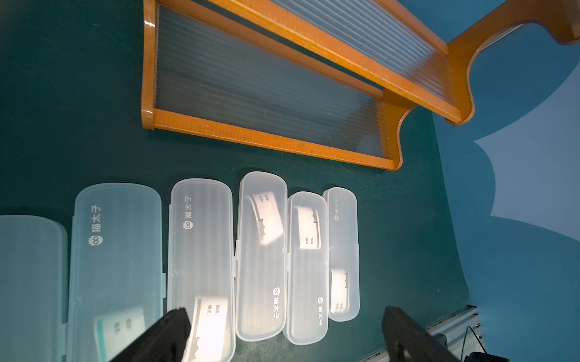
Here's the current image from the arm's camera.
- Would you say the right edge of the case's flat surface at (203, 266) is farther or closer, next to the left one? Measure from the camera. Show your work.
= Normal (right, down, forward): (0.51, -0.18, -0.84)
Result: Farther
